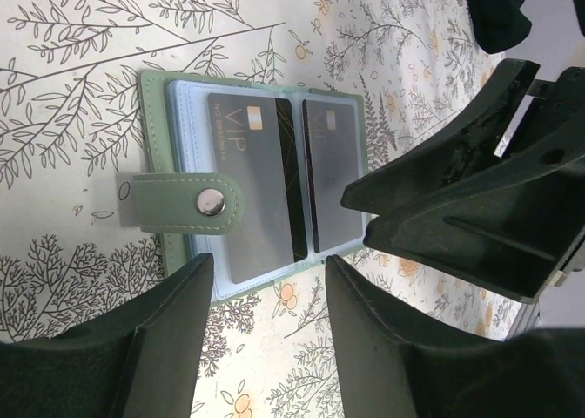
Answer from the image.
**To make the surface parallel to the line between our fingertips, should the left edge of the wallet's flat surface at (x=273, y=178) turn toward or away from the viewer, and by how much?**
turn it 45° away from the viewer

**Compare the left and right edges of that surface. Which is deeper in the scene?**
right

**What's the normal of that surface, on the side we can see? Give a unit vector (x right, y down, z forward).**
[0.74, -0.01, -0.68]

